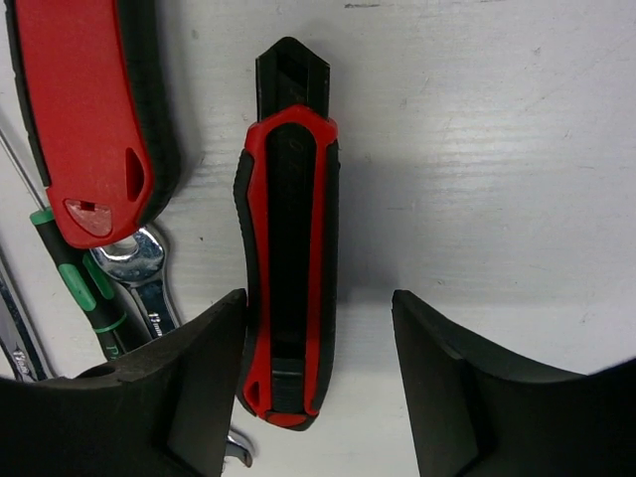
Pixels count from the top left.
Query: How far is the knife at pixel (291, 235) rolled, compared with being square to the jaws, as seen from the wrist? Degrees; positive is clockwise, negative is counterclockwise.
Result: 4
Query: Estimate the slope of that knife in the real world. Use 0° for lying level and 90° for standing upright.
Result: 5 deg
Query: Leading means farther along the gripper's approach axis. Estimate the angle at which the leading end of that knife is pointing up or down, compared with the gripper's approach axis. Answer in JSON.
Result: {"direction": "up", "degrees": 66}
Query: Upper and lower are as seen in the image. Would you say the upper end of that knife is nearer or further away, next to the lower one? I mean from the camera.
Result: nearer
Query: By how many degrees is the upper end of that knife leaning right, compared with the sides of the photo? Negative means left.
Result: 1
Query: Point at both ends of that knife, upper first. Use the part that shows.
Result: (296, 37) and (287, 431)
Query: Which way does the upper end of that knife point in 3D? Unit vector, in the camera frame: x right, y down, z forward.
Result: (0.05, -0.91, -0.41)
